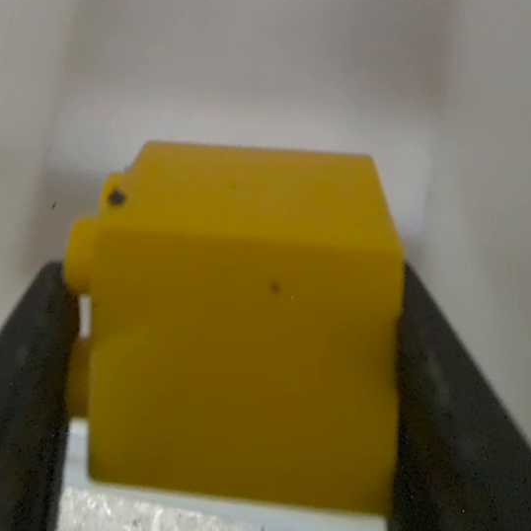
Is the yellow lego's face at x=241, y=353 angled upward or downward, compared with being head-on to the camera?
down
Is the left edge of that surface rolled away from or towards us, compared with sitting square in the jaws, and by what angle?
away by 2 deg
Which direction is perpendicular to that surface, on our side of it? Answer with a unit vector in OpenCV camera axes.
[0.03, 0.38, -0.93]
